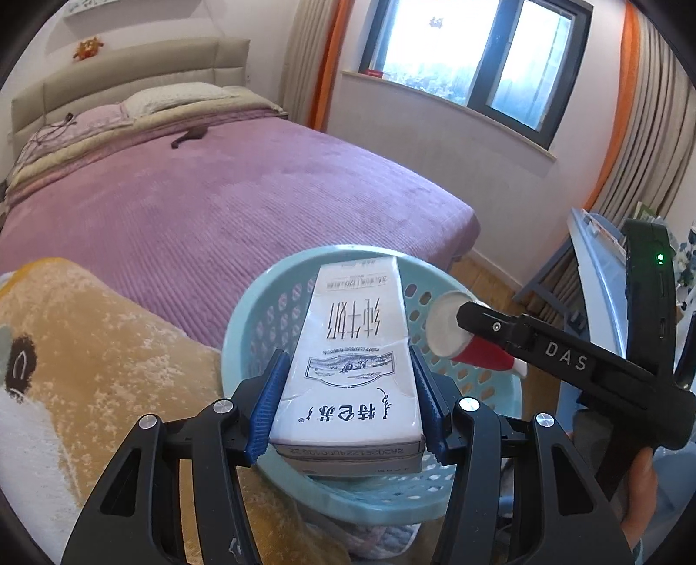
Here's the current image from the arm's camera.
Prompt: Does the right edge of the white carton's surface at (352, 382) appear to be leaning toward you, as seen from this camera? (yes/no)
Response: Yes

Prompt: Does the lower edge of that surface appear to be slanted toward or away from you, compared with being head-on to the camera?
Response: Toward me

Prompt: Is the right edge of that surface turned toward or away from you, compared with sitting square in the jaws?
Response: Toward me

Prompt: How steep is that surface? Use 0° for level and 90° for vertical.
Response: 26°

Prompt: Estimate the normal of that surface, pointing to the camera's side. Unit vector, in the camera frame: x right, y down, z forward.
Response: (-0.15, -0.86, -0.49)

